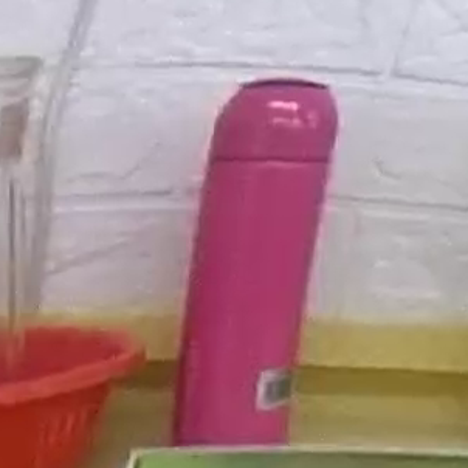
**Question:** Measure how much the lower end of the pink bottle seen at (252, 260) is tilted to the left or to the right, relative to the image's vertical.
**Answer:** To the left by 9°

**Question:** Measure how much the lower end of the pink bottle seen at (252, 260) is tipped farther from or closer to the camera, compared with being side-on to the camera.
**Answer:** Farther from the camera by 3°

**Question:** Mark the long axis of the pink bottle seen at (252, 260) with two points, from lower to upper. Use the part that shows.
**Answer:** (229, 445) and (289, 79)

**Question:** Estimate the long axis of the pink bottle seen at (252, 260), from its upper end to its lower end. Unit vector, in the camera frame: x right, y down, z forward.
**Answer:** [-0.08, 1.00, 0.03]

